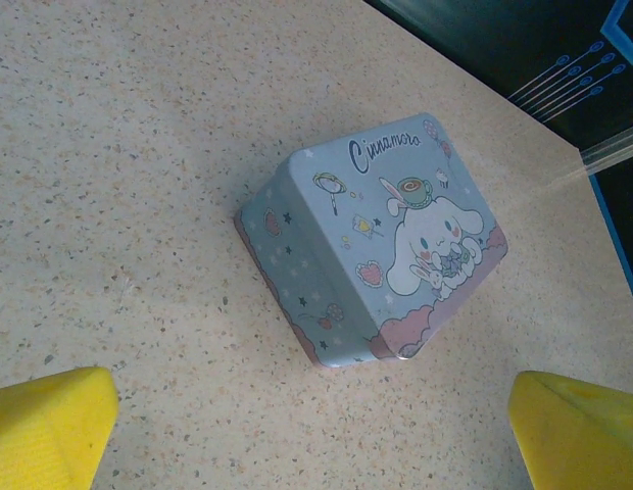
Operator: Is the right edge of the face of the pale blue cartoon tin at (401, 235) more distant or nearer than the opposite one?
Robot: More distant
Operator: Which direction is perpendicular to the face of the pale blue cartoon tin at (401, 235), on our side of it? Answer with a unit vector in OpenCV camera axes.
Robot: (0.57, -0.34, -0.75)
